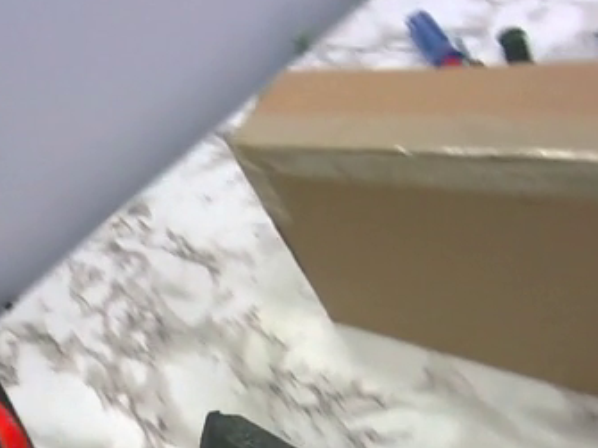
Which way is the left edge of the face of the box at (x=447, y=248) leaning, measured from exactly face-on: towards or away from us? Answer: away from us
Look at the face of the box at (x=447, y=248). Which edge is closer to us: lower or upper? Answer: the upper edge
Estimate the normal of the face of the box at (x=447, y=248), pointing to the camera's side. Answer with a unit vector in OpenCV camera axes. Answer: (-0.49, 0.73, -0.47)
